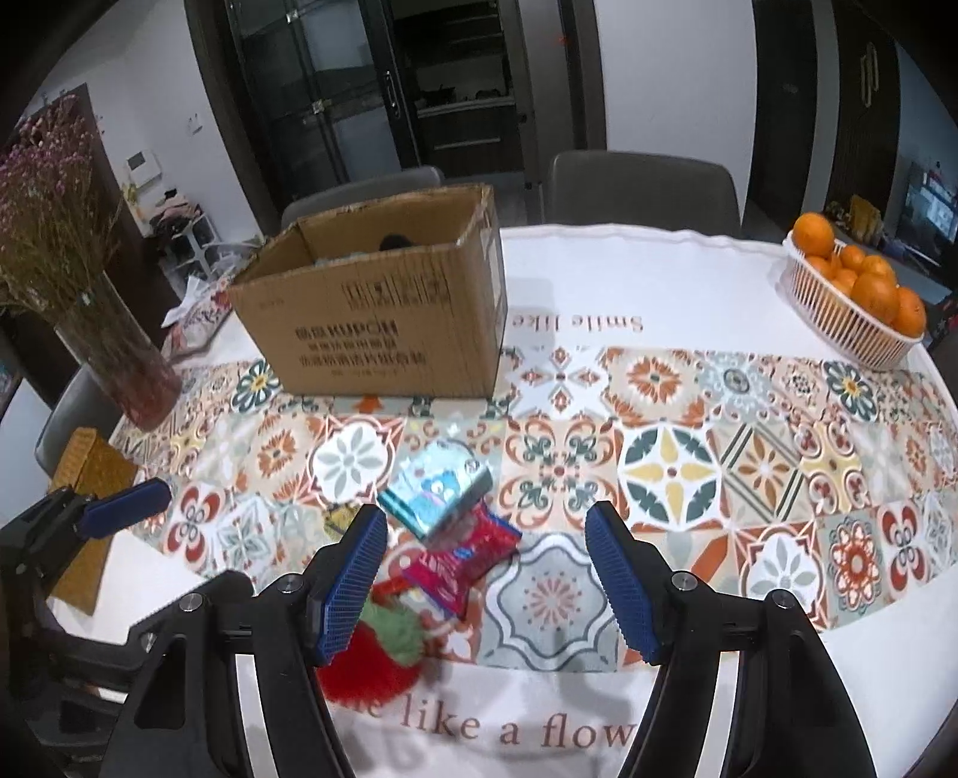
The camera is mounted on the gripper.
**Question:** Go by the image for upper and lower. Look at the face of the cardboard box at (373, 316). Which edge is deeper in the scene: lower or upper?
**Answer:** Lower

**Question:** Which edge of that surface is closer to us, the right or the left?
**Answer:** Right

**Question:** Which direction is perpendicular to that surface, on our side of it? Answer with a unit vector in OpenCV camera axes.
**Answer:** [-0.15, 0.76, -0.63]

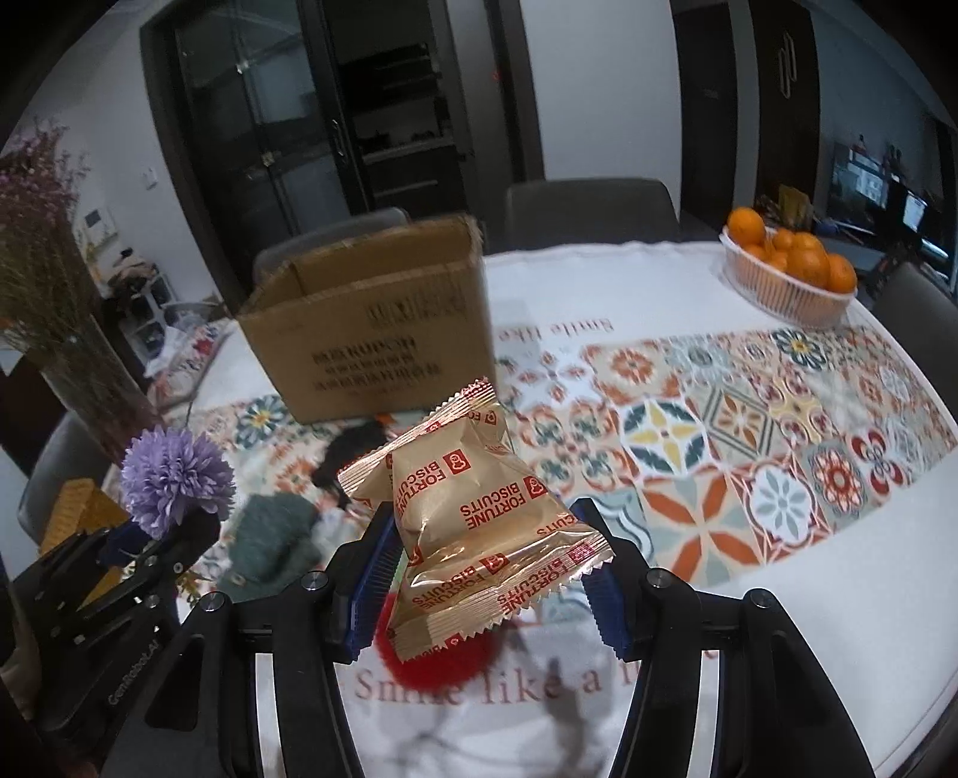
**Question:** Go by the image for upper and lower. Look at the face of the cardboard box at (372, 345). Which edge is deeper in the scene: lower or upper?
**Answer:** Lower

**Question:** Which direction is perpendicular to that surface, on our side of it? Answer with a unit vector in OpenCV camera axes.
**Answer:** [0.02, 0.69, -0.72]

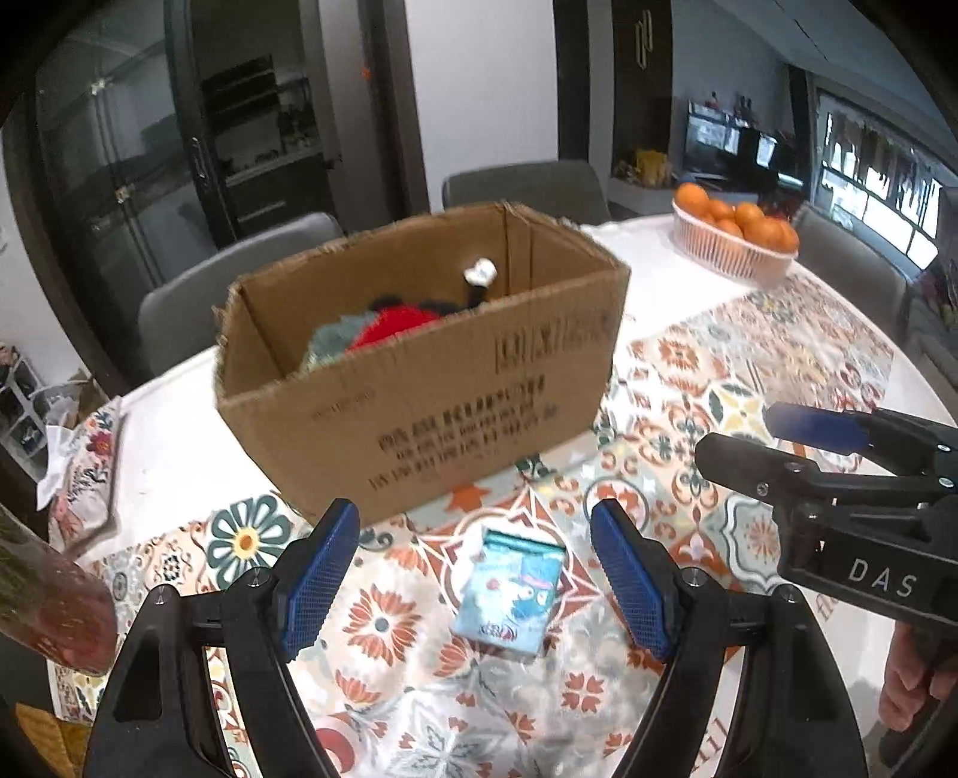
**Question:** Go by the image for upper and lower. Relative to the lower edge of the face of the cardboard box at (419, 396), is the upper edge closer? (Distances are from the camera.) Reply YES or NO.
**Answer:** YES

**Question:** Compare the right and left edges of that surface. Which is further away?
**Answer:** Right

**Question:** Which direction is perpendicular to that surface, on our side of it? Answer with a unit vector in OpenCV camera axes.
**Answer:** [0.43, 0.64, -0.64]

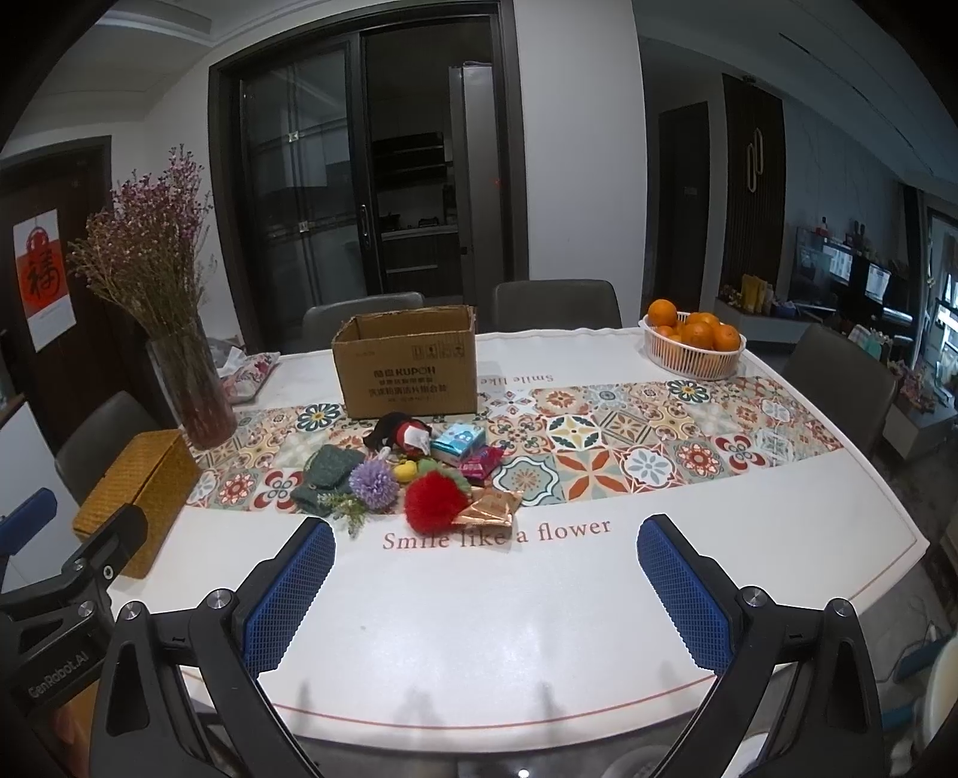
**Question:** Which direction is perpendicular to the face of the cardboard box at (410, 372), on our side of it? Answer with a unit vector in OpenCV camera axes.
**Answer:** [0.01, 0.51, -0.86]

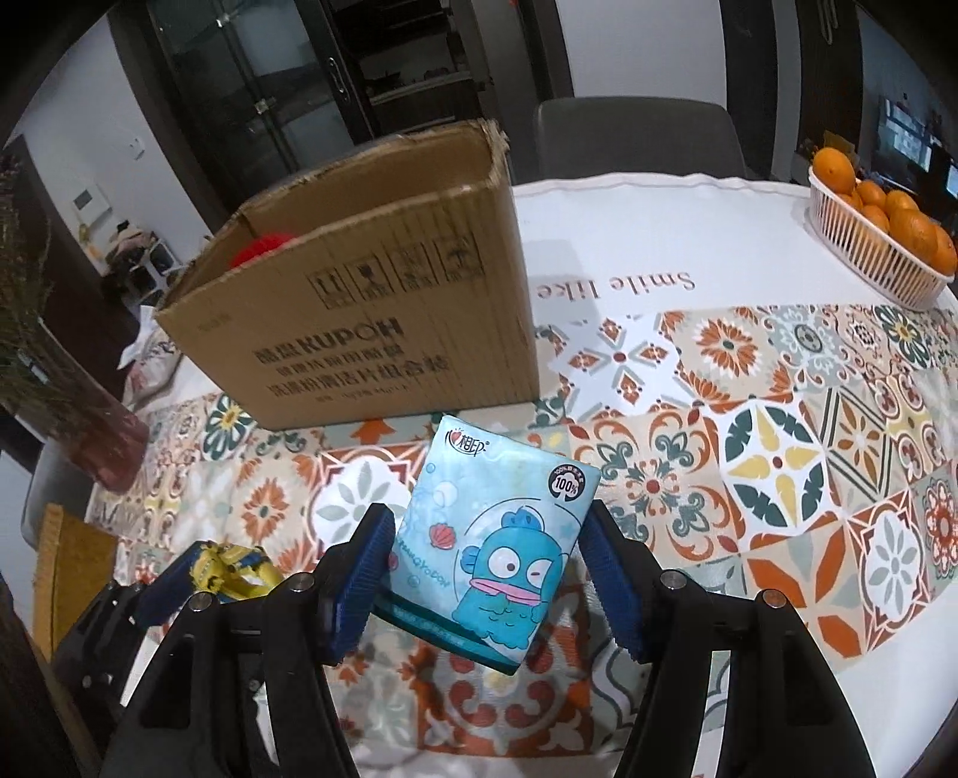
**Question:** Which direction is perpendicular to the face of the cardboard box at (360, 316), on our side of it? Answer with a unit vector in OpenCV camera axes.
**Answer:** [-0.02, 0.81, -0.59]

